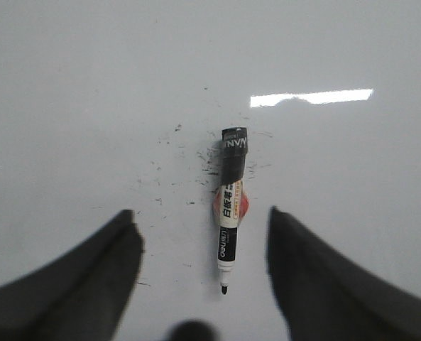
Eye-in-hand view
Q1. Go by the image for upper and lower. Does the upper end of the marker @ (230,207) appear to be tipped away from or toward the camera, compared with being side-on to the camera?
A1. toward

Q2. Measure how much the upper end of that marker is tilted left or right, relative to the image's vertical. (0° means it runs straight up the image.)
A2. right by 4 degrees

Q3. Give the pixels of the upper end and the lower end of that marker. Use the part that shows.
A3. (236,127) and (224,294)

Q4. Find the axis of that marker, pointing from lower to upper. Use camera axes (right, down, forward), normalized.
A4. [0.06, -0.98, -0.17]

